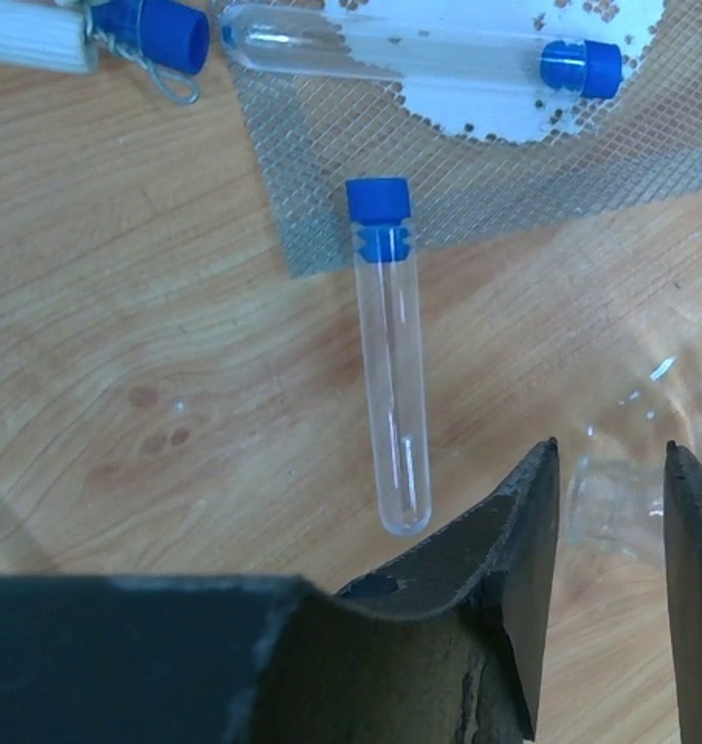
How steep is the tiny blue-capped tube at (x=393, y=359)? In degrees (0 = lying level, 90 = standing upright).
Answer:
11°
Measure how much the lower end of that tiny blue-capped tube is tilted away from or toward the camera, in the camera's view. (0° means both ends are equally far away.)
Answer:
Away by 21°
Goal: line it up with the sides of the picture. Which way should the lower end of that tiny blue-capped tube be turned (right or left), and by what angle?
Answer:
Turn it left by 4°
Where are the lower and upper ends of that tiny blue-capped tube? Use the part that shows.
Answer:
(x=407, y=535) and (x=380, y=178)
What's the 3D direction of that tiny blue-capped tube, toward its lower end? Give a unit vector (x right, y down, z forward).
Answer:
[0.09, 0.93, 0.35]
